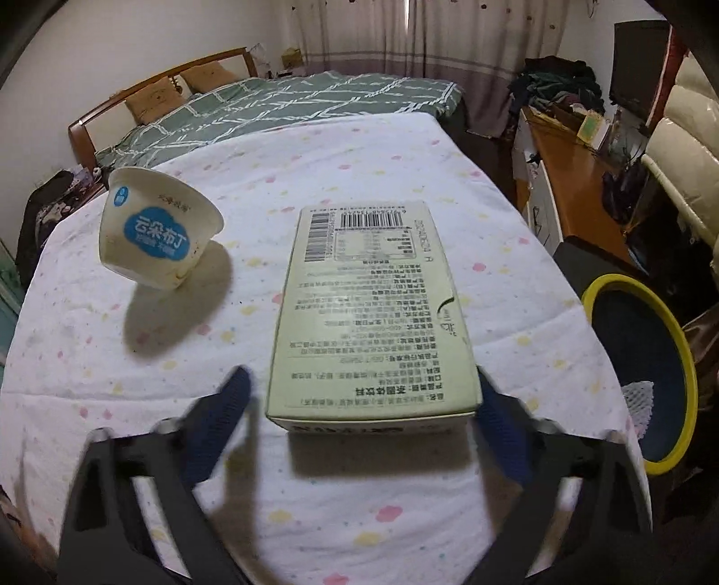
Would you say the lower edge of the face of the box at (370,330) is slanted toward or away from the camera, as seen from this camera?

toward the camera

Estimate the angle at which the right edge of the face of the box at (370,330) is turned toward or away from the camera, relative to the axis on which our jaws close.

toward the camera by 3 deg

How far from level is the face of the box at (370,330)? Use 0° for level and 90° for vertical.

0 deg

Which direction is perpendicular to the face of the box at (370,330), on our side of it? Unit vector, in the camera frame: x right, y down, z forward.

x=-0.04, y=-0.61, z=-0.79

